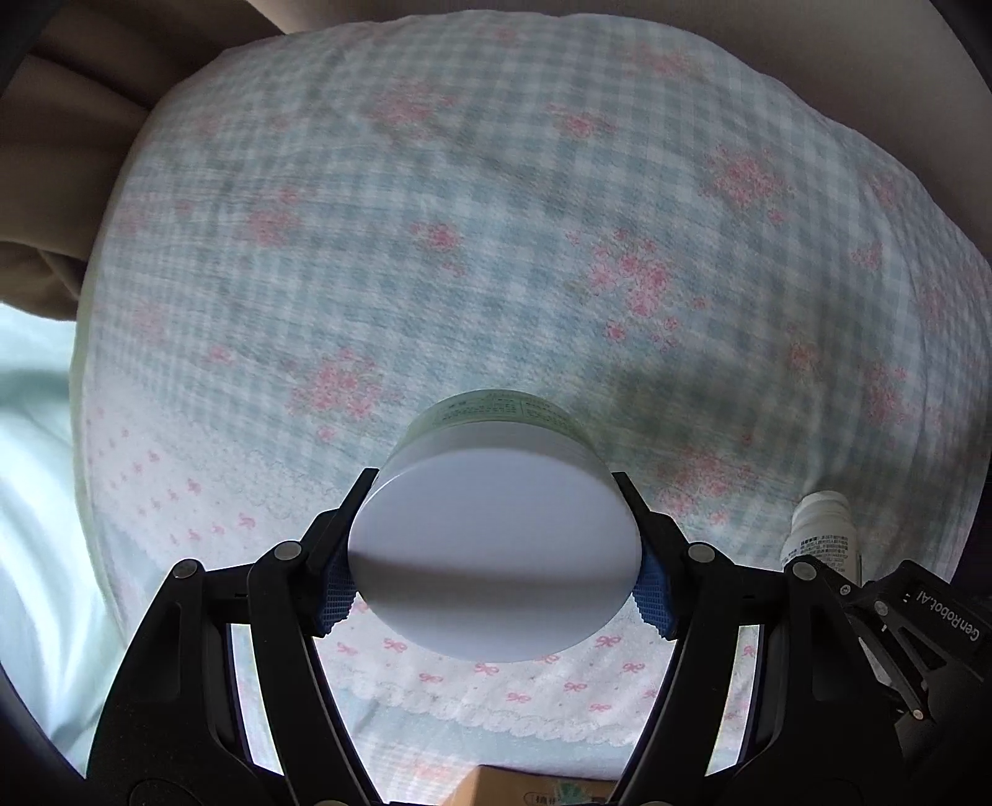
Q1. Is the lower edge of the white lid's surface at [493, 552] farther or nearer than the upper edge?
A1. Farther.

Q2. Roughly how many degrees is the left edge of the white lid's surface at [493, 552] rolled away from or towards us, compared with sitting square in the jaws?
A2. 2 deg away.

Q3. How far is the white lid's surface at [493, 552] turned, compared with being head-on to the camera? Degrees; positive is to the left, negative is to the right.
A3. 2

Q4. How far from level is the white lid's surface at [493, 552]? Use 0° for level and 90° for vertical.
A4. 8 deg.

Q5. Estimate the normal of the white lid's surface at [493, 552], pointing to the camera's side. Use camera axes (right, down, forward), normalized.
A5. x=-0.03, y=0.20, z=-0.98

